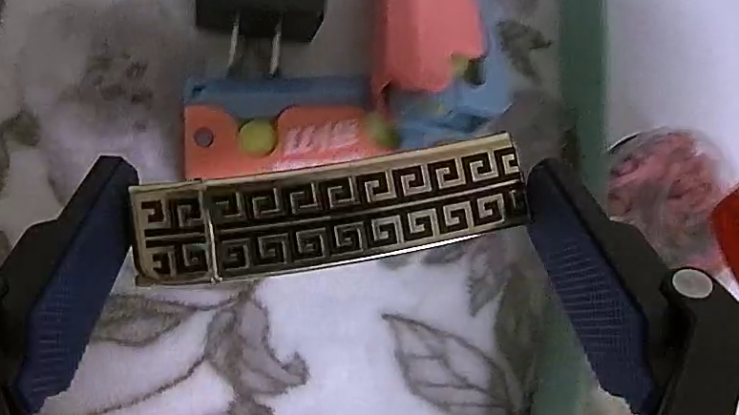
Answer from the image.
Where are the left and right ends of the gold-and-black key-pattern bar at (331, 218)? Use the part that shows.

(130, 243) and (529, 177)

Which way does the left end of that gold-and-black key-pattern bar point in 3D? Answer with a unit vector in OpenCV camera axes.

x=-0.96, y=0.17, z=-0.21

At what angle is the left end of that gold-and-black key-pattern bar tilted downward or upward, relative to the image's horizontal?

down by 9°

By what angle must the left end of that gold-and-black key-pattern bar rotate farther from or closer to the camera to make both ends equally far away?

turn it farther from the camera by 10°

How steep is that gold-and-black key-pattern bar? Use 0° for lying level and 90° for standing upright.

4°

